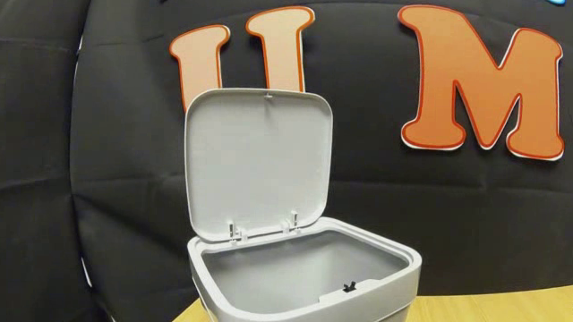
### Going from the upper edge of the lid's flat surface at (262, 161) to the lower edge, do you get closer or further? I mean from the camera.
further

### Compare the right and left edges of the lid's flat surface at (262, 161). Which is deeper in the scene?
right

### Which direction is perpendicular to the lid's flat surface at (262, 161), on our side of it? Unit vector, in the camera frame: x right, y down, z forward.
x=0.49, y=0.13, z=-0.86

